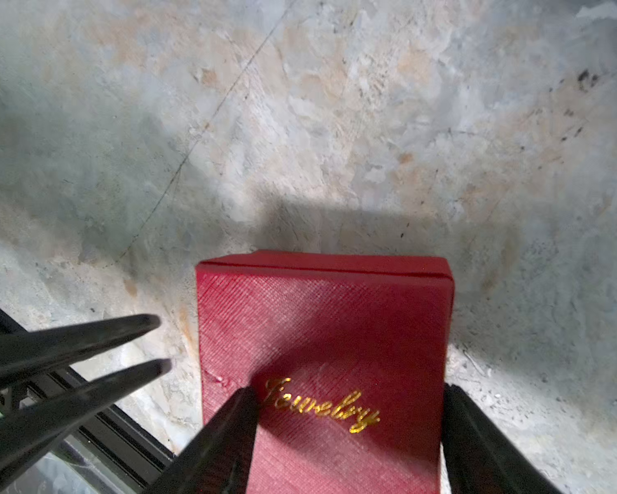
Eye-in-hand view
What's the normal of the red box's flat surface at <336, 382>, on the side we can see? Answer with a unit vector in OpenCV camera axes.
x=-0.29, y=0.16, z=-0.94
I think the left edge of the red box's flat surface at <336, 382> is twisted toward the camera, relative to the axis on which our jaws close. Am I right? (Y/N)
N
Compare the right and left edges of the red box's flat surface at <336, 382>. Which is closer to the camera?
The right edge
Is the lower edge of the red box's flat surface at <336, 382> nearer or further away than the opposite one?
Further away
